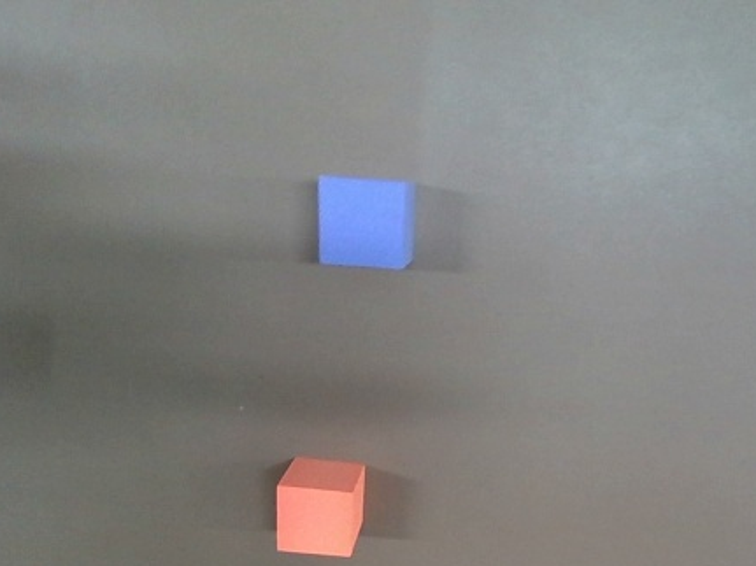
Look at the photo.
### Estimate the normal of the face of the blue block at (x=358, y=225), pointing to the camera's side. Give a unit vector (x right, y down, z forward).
x=-0.14, y=0.16, z=-0.98

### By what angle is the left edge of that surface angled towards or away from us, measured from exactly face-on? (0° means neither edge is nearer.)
10° away from us.

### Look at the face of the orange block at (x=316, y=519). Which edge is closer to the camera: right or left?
The right edge.

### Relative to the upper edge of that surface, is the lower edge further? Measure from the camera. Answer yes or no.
Yes.

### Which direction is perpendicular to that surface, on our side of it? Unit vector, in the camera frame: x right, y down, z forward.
x=-0.16, y=0.14, z=-0.98

